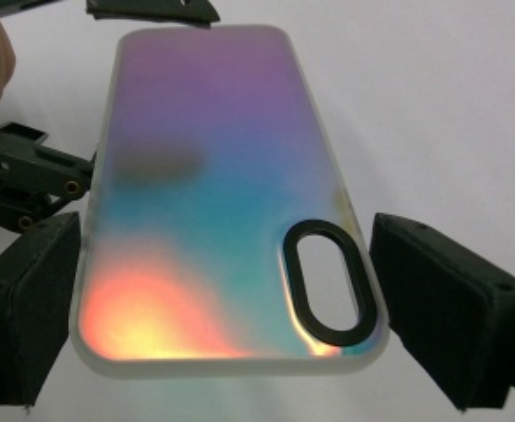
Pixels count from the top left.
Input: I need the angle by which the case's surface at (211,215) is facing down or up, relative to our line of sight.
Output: 33 degrees up
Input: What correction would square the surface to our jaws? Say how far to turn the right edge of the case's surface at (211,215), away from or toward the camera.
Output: 0 degrees
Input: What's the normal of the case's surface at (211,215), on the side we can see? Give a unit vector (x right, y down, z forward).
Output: x=0.15, y=-0.55, z=-0.82
